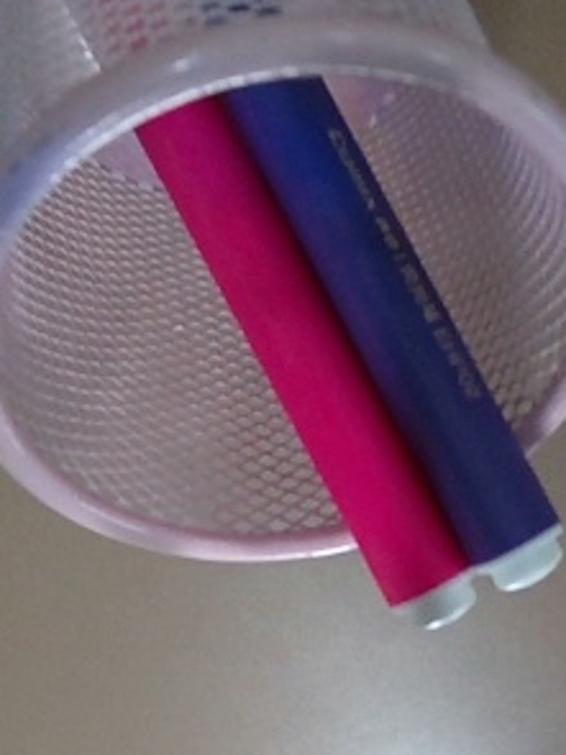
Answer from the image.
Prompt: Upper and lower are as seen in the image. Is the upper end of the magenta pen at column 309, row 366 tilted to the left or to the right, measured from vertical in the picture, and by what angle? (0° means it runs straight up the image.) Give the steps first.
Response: Ends: upper column 170, row 109; lower column 432, row 595
Result: Left by 28°

